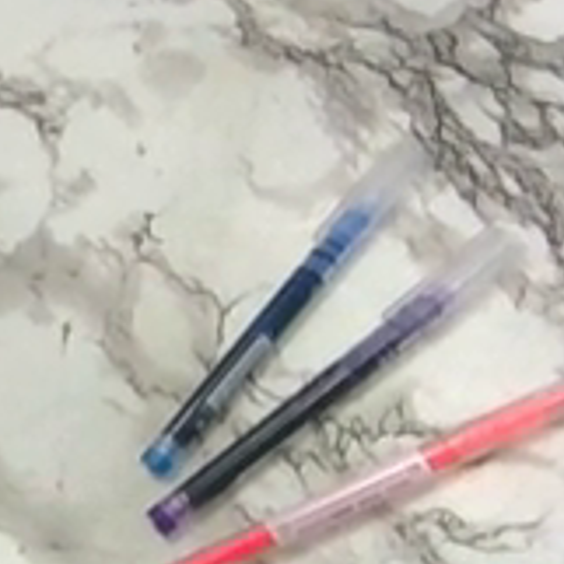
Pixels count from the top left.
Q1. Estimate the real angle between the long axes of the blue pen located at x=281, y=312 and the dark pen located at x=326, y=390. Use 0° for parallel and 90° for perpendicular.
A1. 14 degrees

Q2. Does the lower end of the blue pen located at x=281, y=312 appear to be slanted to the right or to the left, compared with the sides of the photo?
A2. to the left

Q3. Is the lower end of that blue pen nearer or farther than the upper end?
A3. nearer

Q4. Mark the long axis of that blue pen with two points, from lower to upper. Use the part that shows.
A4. x=151, y=469 and x=418, y=146

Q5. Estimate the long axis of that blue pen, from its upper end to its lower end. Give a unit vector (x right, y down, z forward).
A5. x=-0.57, y=0.75, z=-0.34

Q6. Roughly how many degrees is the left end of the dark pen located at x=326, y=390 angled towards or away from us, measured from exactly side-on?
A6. towards us by 8 degrees

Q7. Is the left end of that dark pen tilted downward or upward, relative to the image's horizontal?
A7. downward

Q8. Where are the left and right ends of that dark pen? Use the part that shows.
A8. x=156, y=527 and x=509, y=240

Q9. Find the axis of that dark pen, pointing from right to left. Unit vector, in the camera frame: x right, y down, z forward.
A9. x=-0.72, y=0.67, z=-0.17

